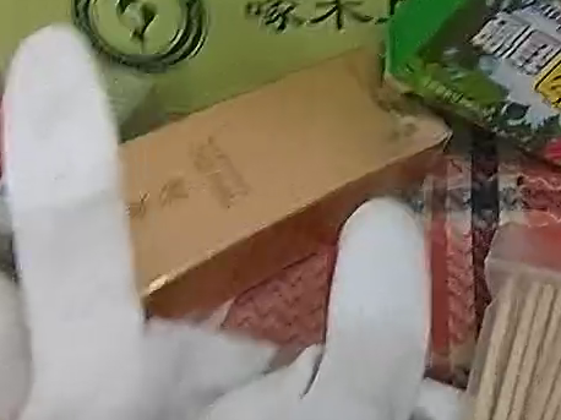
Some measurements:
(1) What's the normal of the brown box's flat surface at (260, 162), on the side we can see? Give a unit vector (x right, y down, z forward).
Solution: x=0.16, y=-0.58, z=-0.80
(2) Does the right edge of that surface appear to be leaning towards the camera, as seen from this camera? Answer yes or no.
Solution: No.
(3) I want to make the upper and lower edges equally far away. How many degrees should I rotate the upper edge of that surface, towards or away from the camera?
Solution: Turn it 38° towards the camera.
